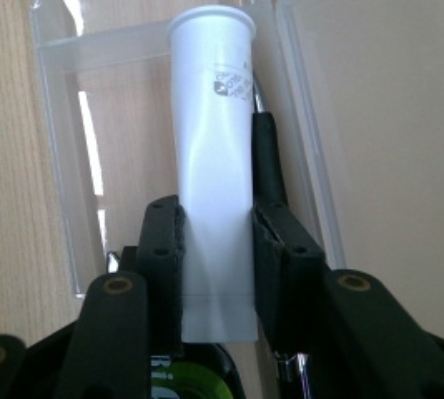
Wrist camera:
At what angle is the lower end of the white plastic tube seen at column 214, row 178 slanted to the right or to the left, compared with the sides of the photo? To the right by 2°
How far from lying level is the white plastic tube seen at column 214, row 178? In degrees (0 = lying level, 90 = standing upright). 2°
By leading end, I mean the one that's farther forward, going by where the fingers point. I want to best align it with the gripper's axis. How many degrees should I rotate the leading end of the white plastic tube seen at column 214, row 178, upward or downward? Turn it downward by 67°
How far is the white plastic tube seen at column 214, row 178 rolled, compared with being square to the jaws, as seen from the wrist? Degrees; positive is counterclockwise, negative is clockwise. 2
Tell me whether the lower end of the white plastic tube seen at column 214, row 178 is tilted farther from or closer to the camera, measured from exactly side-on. Closer to the camera
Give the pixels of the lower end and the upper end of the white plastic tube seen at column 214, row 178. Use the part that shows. column 220, row 342 and column 208, row 6
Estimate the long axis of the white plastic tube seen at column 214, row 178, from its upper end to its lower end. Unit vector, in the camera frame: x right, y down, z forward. x=0.04, y=1.00, z=-0.09
